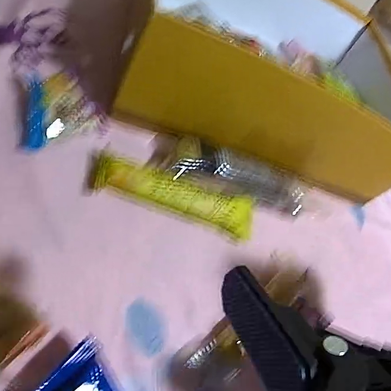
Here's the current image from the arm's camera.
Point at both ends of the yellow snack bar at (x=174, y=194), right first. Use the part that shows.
(x=253, y=224) and (x=94, y=164)
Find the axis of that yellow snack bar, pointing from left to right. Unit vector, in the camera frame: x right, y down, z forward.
[0.87, 0.33, 0.36]
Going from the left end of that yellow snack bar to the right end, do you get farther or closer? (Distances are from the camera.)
Farther
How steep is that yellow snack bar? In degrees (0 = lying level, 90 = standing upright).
1 deg
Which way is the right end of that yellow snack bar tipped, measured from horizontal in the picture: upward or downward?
Down
